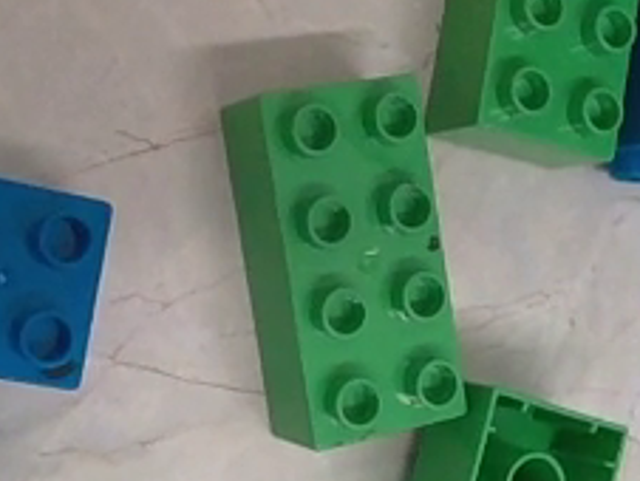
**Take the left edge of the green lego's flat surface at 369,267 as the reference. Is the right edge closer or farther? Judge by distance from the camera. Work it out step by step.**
Normal (right, down, forward): (0.43, -0.02, -0.90)
Result: farther

